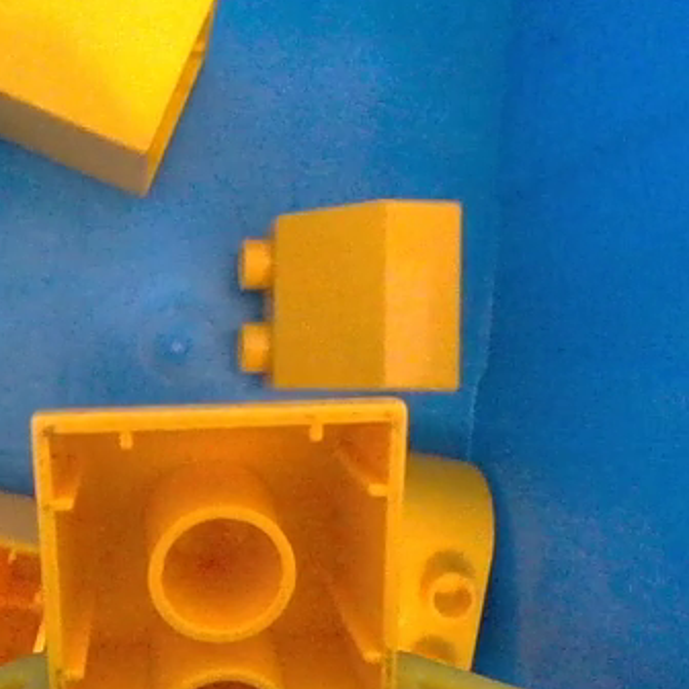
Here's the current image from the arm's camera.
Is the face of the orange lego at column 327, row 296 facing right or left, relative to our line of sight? left
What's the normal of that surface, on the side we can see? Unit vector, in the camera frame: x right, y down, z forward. x=-0.60, y=-0.06, z=-0.79
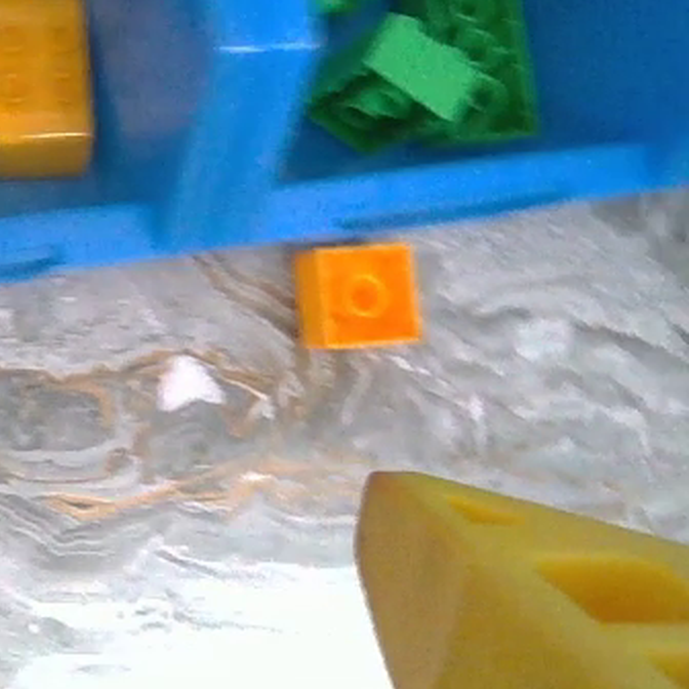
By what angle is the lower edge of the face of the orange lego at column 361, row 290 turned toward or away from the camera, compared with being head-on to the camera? 0 deg
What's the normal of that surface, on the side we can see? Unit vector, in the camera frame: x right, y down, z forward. x=0.41, y=0.07, z=-0.91
